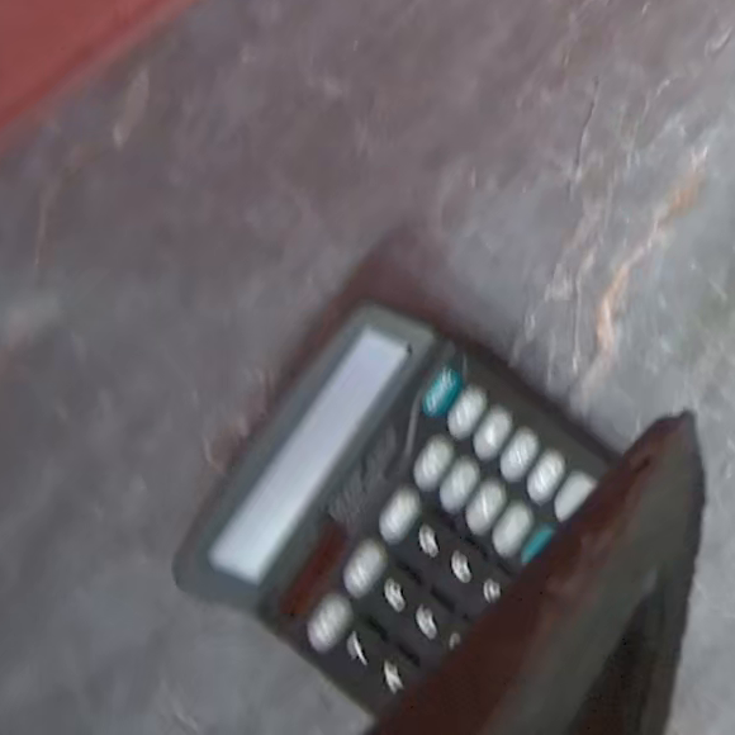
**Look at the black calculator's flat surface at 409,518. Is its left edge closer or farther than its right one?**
farther

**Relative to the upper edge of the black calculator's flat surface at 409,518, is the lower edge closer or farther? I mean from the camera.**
farther

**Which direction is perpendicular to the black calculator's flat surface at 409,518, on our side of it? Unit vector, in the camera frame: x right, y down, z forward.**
x=-0.56, y=0.12, z=-0.82

